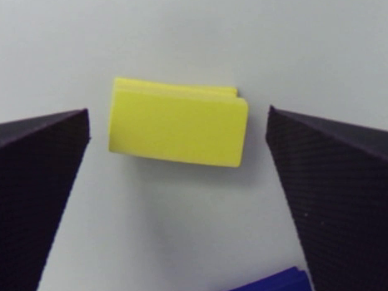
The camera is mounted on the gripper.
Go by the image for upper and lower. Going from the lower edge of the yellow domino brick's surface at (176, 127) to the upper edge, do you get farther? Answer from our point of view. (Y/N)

N

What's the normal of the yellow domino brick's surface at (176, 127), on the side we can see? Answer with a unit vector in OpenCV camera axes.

x=0.01, y=0.24, z=-0.97

